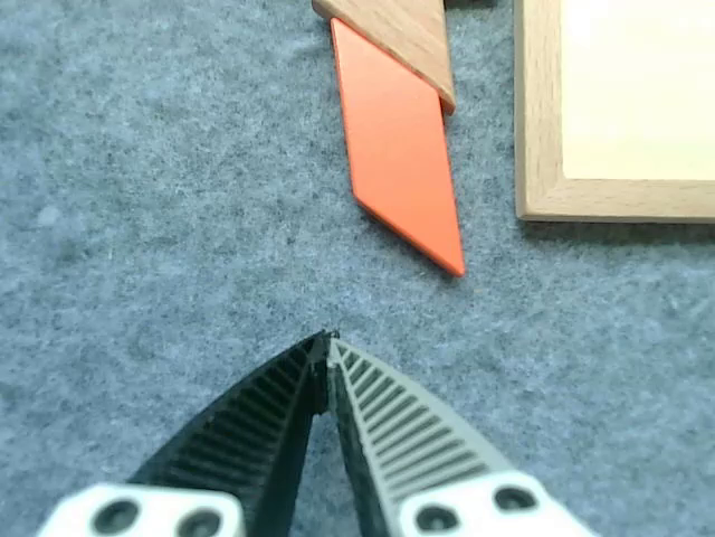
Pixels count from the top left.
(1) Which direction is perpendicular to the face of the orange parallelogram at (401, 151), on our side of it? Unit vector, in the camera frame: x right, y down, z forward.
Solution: [-0.02, -0.07, -1.00]
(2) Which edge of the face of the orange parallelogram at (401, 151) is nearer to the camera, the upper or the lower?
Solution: Lower
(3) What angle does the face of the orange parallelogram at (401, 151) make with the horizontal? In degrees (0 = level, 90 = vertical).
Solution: 1 degree
